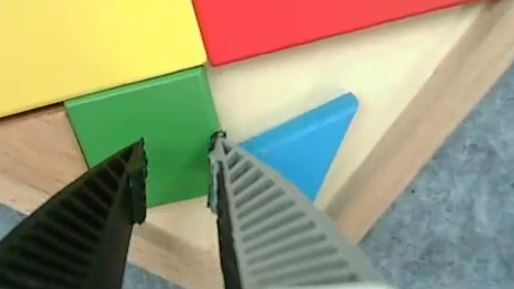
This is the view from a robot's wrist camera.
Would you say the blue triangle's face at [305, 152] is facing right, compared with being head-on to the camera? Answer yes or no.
Yes
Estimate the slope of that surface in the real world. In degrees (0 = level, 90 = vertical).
5 degrees
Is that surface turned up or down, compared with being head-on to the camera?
Down
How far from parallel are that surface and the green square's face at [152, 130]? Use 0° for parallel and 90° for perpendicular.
4 degrees
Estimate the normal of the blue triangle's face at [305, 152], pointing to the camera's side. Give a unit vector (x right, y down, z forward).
x=0.13, y=0.52, z=-0.84
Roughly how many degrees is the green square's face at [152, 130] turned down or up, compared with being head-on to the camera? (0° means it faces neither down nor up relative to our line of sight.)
26 degrees down
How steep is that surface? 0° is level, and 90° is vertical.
1 degree
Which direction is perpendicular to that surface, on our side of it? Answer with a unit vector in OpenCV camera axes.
x=0.12, y=0.46, z=-0.88
